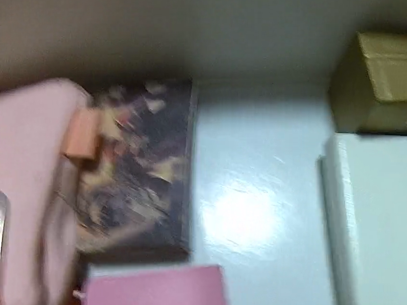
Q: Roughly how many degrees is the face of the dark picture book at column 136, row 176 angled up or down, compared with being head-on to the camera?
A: up by 20°
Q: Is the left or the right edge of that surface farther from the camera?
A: left
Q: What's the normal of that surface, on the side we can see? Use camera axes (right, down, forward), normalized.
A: [-0.08, -0.38, -0.92]
